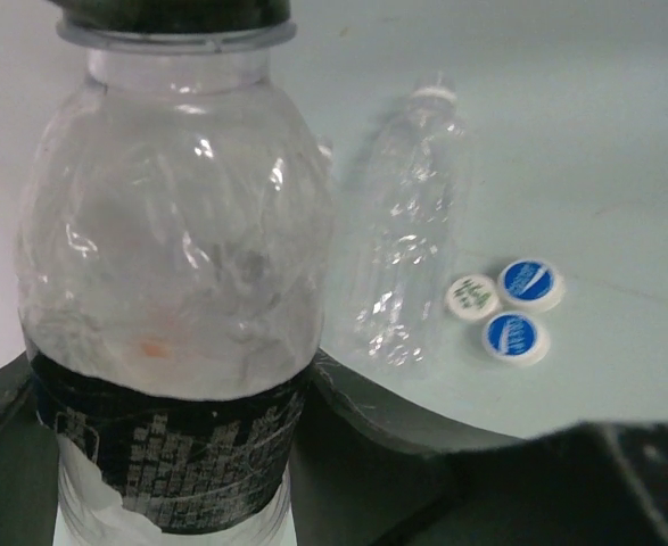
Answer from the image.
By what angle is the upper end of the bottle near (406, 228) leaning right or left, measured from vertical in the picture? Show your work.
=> Ends: upper (432, 73); lower (380, 372)
Result: Right by 10°.
